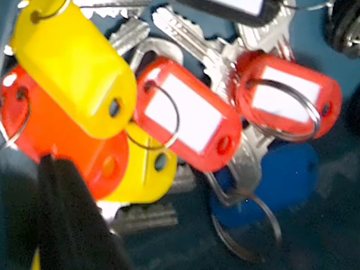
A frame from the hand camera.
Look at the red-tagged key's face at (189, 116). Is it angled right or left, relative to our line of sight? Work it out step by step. Normal (right, down, forward): x=0.62, y=0.40, z=-0.67
Result: right
